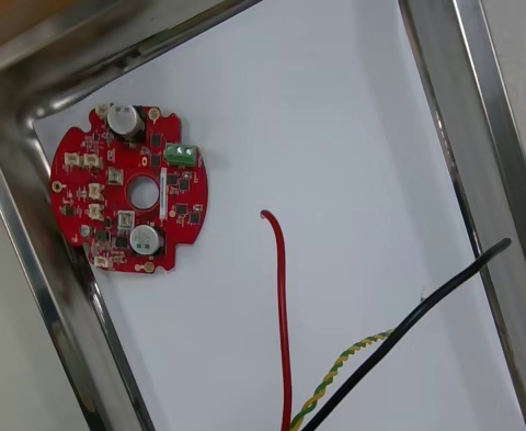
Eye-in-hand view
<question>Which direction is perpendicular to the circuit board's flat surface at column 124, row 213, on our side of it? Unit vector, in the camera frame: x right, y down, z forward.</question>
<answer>(-0.01, -0.10, -0.99)</answer>
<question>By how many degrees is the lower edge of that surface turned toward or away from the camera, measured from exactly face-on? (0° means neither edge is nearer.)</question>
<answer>Toward by 6 deg</answer>
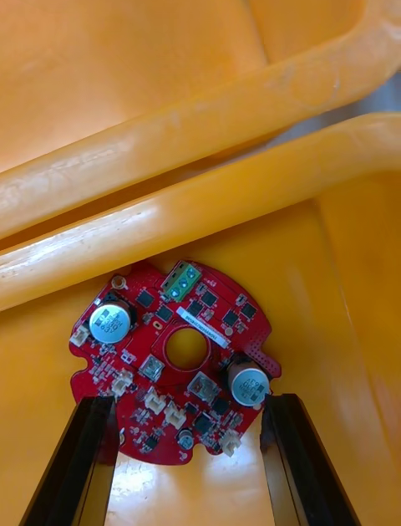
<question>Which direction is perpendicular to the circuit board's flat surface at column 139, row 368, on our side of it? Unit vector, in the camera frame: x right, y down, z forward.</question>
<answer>(0.12, 0.01, -0.99)</answer>
